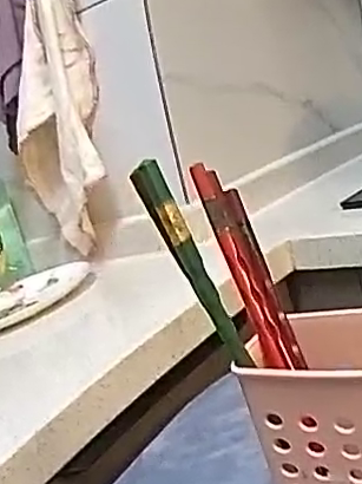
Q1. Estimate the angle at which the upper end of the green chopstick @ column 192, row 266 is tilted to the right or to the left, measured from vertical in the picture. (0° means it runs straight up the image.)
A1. To the left by 28°.

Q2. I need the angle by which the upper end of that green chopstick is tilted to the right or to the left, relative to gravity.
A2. To the left by 12°.

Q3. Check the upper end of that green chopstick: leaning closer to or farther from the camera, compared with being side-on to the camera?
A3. Closer to the camera.

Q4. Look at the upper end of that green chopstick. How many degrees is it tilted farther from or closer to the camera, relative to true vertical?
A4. Farther from the camera by 5°.

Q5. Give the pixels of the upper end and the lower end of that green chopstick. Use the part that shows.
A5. column 140, row 162 and column 248, row 370

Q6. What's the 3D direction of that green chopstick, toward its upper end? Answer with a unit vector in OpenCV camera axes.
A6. [-0.48, -0.87, -0.13]

